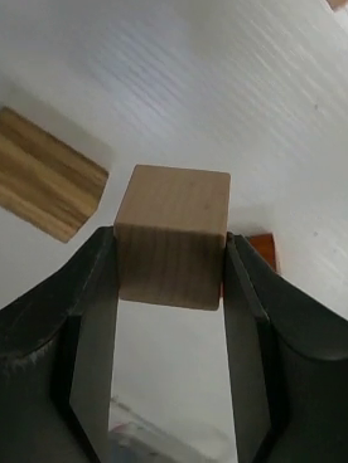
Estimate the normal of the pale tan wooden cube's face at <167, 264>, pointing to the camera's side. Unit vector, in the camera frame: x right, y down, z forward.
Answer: (-0.13, 0.58, -0.81)
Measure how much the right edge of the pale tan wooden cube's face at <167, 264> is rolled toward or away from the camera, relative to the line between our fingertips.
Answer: toward by 8 deg
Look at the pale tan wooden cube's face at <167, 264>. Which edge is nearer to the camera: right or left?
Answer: right
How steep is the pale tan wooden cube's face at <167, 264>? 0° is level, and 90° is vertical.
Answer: 7 deg
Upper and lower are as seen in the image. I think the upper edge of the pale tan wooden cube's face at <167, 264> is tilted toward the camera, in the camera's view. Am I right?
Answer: yes
